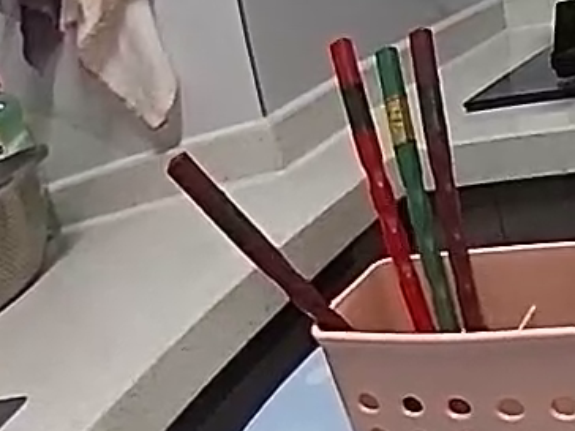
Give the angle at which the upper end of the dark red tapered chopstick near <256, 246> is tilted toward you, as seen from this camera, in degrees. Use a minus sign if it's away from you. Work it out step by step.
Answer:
Ends: upper <172, 157>; lower <343, 334>
Axis, lower to upper (right, down, forward): (-0.68, -0.69, -0.23)
Result: 13
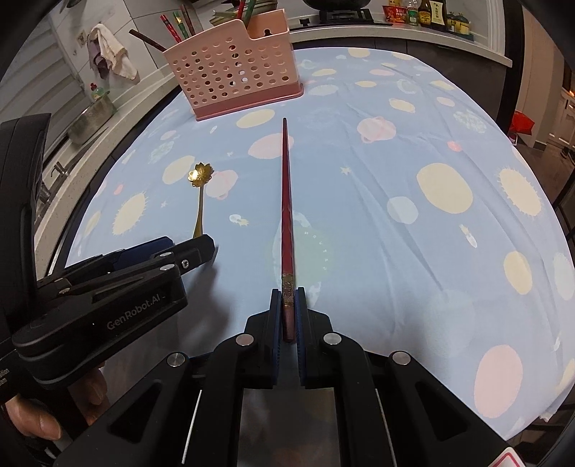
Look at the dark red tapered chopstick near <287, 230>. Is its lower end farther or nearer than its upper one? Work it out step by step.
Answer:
Ends: lower <289, 342>; upper <284, 117>
Axis, upper to lower (right, down, forward): (0.02, 0.82, -0.57)
Result: nearer
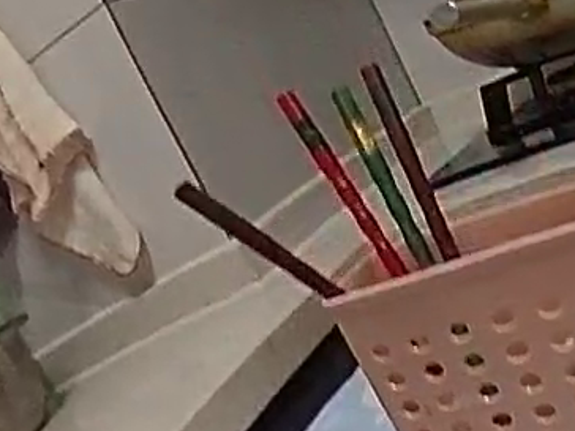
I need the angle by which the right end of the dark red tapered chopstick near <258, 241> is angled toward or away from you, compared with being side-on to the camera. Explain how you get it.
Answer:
Ends: right <339, 297>; left <177, 187>
Axis, left to right (right, down, forward): (0.80, 0.59, 0.13)
Result: 7 degrees away
